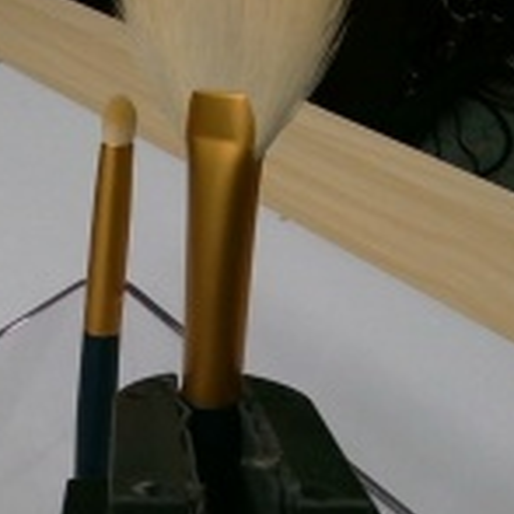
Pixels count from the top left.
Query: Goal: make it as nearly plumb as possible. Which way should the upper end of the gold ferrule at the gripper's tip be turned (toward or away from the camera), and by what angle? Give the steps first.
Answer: Ends: upper (230,92); lower (213,407)
Axis, lower to upper (right, down, forward): x=0.06, y=-0.97, z=-0.22
Up: x=0.02, y=-0.73, z=-0.68
Result: Turn it toward the camera by 30°.
